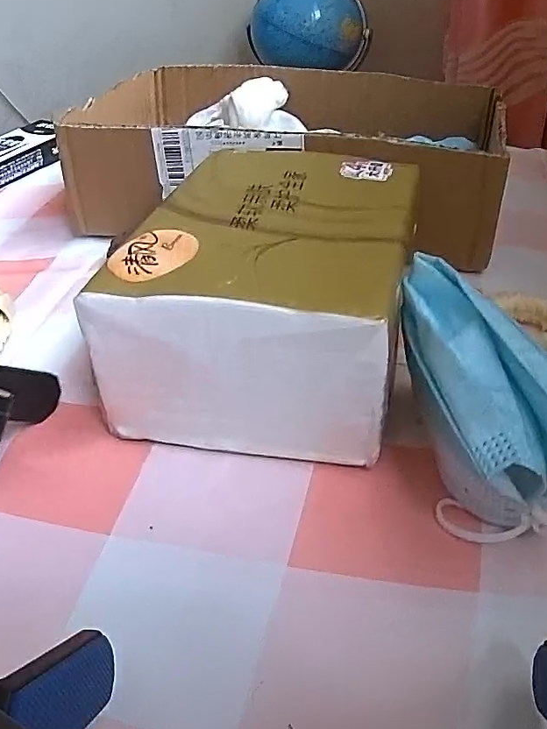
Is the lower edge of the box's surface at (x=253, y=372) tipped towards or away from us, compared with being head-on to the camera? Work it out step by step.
Normal (right, down, forward): [-0.24, 0.55, -0.80]
Result: Away from us
